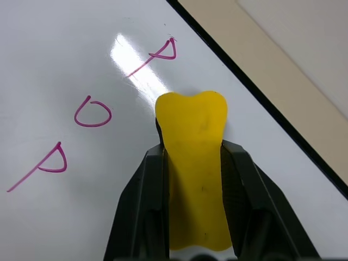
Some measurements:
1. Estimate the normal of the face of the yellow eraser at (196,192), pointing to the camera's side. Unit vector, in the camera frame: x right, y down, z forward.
x=0.00, y=-0.06, z=-1.00
